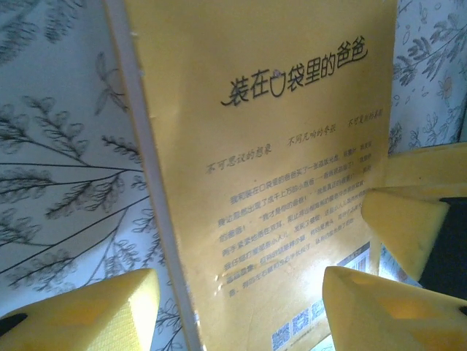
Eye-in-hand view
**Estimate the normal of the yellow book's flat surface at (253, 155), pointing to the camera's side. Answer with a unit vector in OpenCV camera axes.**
x=0.54, y=0.20, z=-0.82

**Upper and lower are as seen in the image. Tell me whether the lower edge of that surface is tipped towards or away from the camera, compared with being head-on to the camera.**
away

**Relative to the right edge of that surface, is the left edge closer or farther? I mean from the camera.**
closer

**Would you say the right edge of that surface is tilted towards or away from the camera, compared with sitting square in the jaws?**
away

